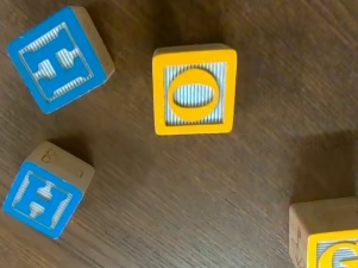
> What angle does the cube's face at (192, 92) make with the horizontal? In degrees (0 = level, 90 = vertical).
1°
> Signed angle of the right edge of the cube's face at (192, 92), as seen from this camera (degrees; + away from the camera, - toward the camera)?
4
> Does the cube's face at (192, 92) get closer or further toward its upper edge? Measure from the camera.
Closer
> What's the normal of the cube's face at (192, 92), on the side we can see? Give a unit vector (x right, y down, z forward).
[0.04, 0.28, -0.96]
